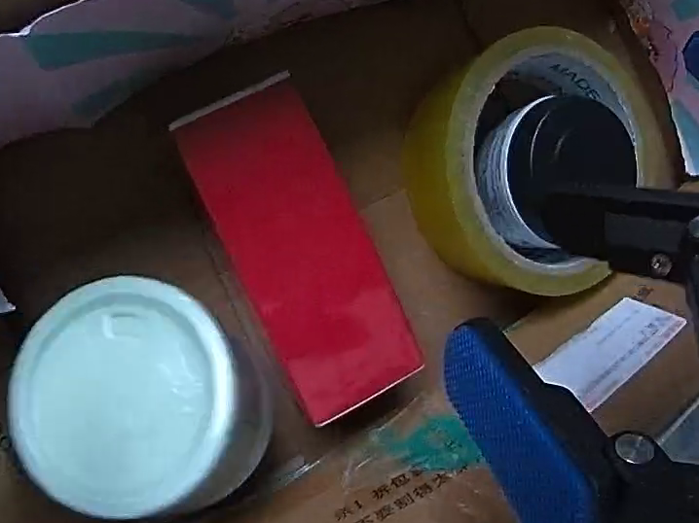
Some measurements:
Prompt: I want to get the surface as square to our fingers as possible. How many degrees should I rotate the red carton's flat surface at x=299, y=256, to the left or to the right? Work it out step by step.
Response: Normal (right, down, forward): x=0.30, y=0.02, z=-0.95
Fingers: x=-0.25, y=-0.43, z=0.87
Result: Turn it to the left by 3 degrees.

